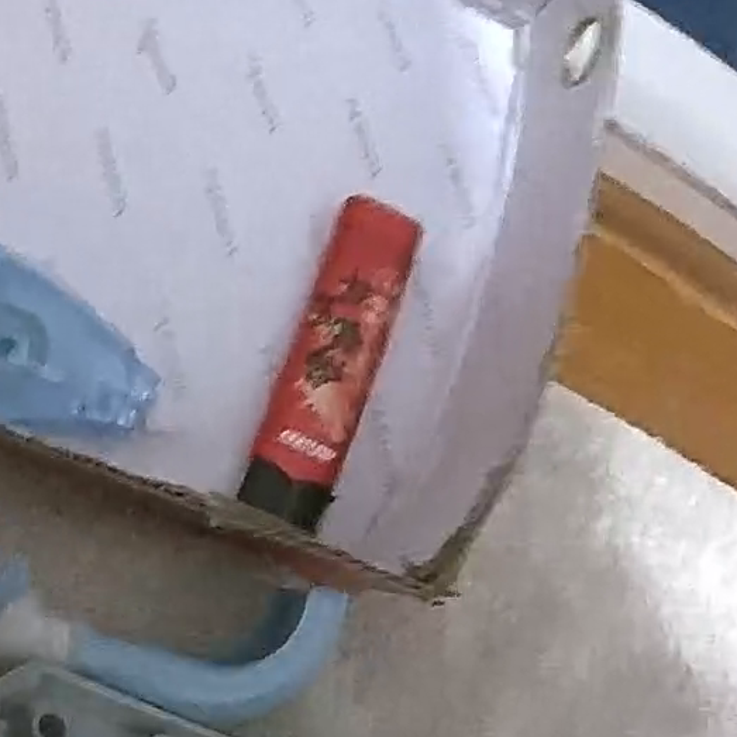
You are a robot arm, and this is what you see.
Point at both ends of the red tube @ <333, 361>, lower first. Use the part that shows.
<276, 519> and <383, 202>
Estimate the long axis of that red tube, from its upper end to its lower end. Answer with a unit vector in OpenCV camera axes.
[-0.32, 0.90, -0.29]
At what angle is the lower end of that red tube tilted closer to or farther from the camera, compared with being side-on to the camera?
Closer to the camera by 17 degrees
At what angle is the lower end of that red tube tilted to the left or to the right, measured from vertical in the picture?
To the left by 19 degrees
